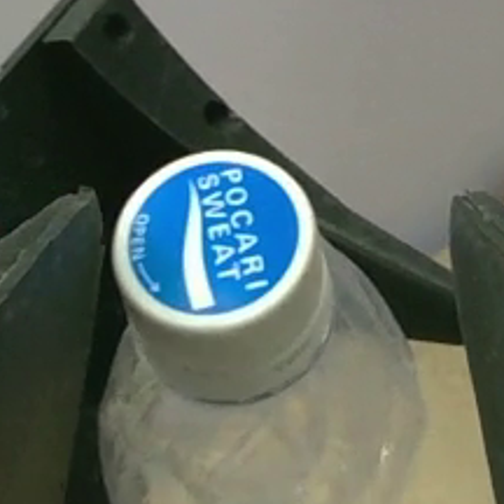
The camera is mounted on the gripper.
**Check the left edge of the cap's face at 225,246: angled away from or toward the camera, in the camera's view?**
away

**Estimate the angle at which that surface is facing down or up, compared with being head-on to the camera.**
up by 30°

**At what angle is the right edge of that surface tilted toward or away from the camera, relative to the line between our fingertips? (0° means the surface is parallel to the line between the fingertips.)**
toward by 8°

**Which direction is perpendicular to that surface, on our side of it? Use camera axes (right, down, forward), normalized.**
[-0.16, -0.49, -0.86]

